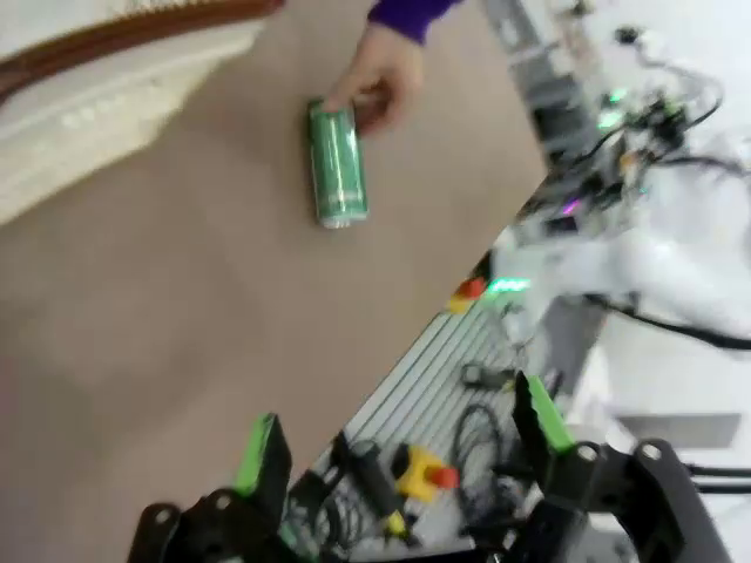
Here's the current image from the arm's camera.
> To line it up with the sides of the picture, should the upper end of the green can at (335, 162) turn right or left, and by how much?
Turn it 8° right
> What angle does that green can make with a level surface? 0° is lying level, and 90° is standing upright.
2°
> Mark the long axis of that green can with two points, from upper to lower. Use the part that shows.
(326, 98) and (345, 226)
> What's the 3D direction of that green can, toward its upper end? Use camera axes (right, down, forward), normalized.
(-0.16, -0.99, -0.01)
